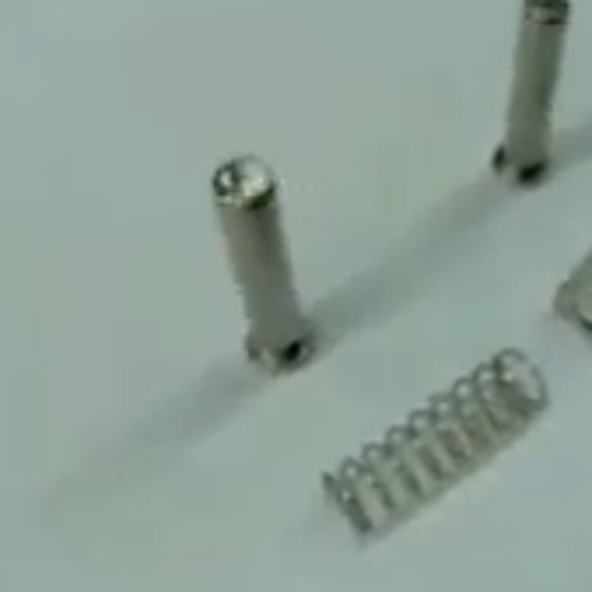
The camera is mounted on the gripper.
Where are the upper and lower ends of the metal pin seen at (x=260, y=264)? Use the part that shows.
(x=239, y=157) and (x=284, y=369)
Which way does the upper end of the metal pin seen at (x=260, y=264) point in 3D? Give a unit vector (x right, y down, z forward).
[-0.10, -0.59, -0.80]
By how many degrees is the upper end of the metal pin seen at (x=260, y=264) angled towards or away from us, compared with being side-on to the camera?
Towards by 52°
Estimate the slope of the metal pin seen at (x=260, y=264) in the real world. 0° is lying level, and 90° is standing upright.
89°
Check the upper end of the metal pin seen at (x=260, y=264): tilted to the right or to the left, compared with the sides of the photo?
Left
